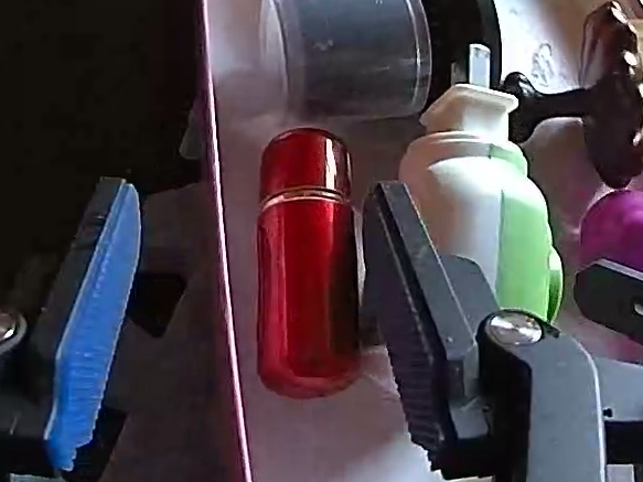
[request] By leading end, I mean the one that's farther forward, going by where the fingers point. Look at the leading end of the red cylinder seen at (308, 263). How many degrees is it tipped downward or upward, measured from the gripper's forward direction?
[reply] 31 degrees up.
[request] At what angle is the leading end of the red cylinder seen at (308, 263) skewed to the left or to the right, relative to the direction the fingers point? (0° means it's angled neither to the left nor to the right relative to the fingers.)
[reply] 1 degree right.
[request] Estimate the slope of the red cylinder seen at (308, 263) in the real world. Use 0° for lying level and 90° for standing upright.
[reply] 1 degree.
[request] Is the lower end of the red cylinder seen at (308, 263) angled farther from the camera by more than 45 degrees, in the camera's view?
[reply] Nope.
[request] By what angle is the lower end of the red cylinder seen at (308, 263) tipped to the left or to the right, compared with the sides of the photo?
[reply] 2 degrees right.
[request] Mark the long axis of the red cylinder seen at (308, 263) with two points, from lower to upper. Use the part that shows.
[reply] (312, 397) and (302, 128)
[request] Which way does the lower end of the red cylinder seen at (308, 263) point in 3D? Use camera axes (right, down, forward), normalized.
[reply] [0.05, 0.90, -0.43]
